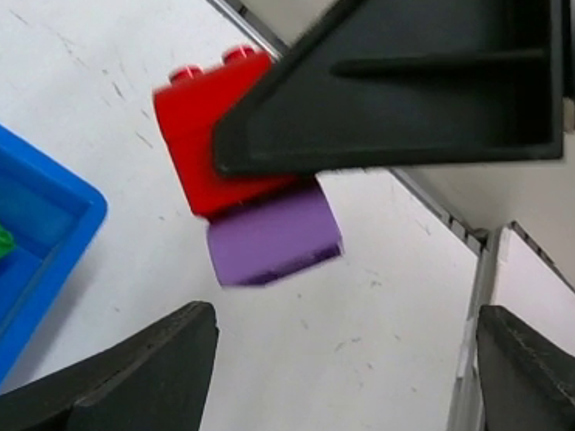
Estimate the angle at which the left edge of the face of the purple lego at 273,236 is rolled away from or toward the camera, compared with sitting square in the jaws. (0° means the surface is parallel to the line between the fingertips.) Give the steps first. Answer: Normal (right, down, forward): (-0.16, -0.35, -0.92)
Line between the fingertips: (0.99, 0.00, -0.14)
Result: 2 degrees away
